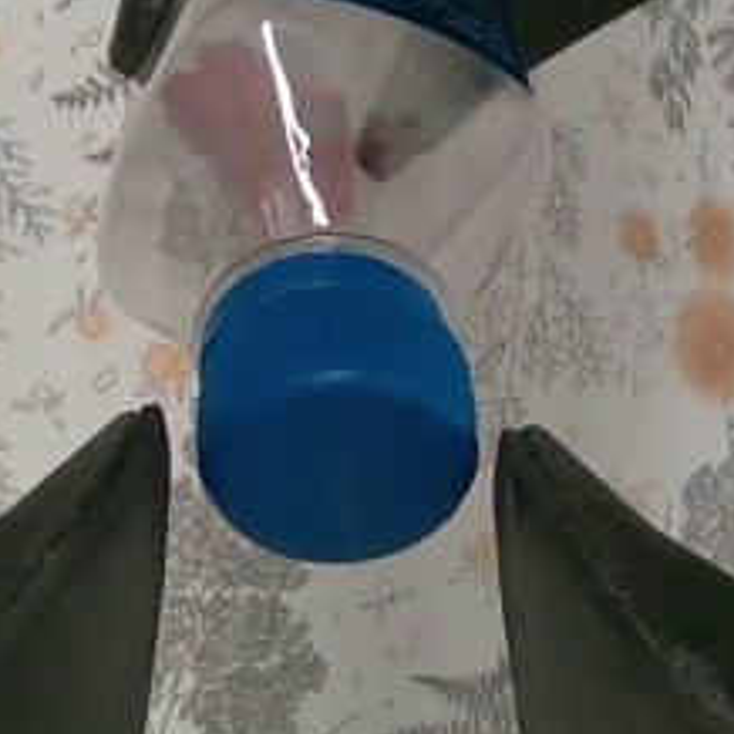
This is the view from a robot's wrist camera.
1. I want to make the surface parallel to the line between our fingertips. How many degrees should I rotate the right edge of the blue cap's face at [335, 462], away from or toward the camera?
Turn it toward the camera by 6°.
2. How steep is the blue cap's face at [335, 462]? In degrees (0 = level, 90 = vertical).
42°.
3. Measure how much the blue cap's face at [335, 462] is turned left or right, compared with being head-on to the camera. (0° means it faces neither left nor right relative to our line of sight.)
Right by 7°.
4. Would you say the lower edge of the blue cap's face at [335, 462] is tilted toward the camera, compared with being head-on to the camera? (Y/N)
N
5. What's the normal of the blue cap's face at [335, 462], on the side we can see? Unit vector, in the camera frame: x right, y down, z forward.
(0.11, 0.57, -0.82)
